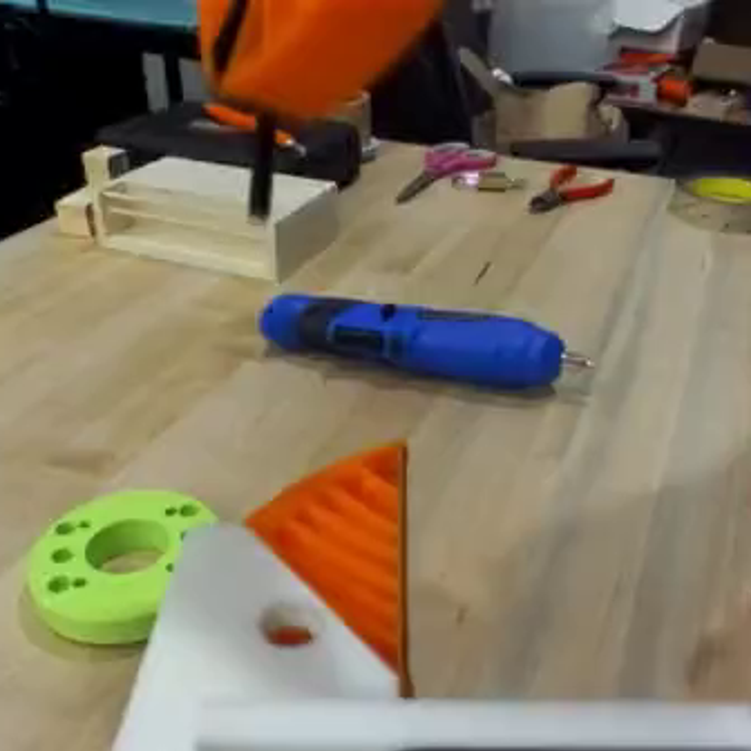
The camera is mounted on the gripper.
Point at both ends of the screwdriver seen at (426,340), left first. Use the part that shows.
(260,316) and (593,364)

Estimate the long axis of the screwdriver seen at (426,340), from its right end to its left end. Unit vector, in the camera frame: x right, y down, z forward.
[-0.94, -0.15, 0.31]

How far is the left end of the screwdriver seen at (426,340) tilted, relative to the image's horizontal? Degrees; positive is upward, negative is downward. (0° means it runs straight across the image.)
8

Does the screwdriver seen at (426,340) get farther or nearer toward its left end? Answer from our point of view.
Farther.

